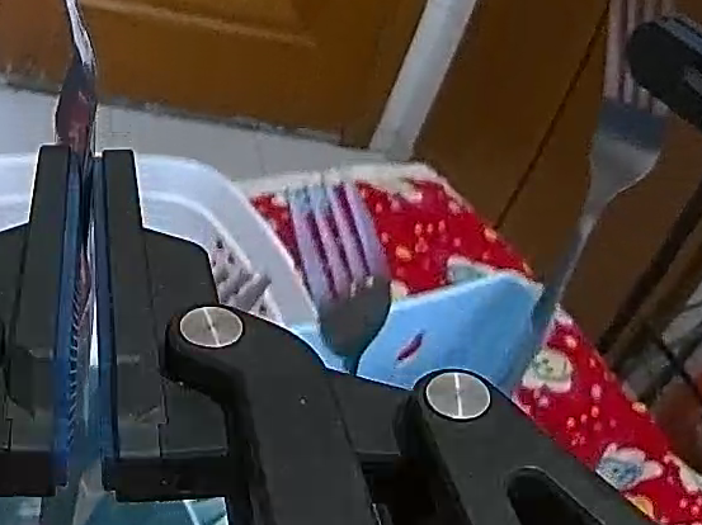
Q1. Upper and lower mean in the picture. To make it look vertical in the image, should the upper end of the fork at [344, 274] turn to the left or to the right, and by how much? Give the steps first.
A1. Ends: upper [323, 178]; lower [364, 370]
Result: Turn it 12 deg to the right.

